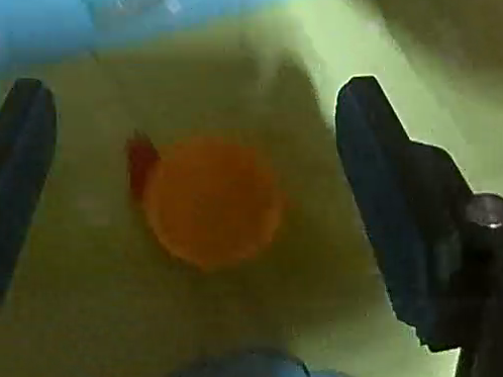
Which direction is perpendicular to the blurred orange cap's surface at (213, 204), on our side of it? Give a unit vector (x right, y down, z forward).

(0.19, -0.29, -0.94)

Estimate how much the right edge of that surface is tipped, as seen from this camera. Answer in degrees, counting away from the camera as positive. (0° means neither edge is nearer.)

8

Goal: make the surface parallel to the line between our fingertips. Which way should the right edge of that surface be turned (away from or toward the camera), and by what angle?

turn it toward the camera by 6°

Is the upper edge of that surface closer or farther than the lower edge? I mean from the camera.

farther

